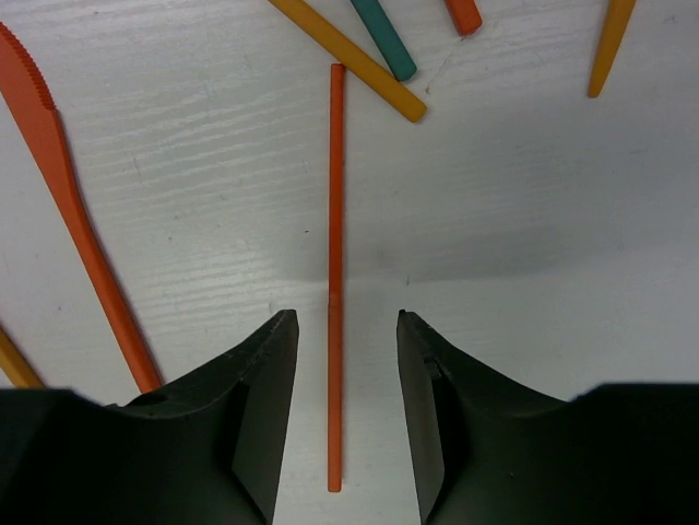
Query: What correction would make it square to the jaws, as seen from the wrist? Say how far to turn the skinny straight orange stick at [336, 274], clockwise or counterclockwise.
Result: turn it CCW by 2°
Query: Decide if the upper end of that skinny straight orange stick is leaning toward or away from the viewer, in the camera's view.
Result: toward
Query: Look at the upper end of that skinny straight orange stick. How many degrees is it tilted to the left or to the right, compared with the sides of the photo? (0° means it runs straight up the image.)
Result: 0°
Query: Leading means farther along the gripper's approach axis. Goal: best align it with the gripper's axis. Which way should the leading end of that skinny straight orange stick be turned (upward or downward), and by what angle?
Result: turn it down by 65°
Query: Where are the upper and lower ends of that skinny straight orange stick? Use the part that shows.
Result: [337, 63] and [335, 491]
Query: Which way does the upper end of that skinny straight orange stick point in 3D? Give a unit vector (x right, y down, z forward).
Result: (0.02, -0.91, -0.41)
